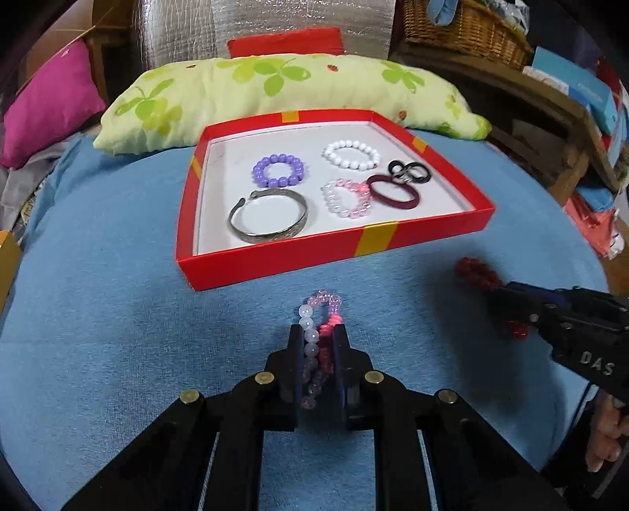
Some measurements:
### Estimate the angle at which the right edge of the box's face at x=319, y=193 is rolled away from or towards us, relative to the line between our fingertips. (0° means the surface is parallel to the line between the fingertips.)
away by 1 deg

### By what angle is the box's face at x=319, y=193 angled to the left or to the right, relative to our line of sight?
right by 4 deg

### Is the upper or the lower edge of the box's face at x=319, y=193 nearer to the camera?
lower

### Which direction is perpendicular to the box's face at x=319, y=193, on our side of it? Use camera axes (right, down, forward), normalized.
(0.03, -0.65, -0.76)

